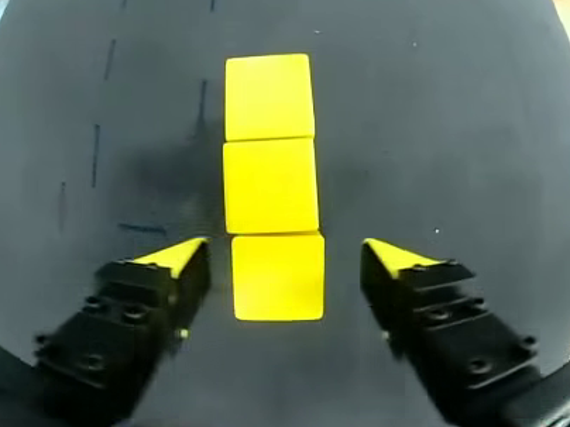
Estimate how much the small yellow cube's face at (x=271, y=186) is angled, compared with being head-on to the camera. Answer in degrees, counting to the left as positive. 3
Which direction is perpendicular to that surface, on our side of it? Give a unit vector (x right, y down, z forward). (-0.01, 0.07, -1.00)
